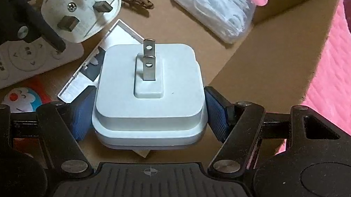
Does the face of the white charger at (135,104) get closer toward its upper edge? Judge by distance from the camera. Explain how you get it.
Normal (right, down, forward): (0.04, -0.60, -0.80)
Result: nope
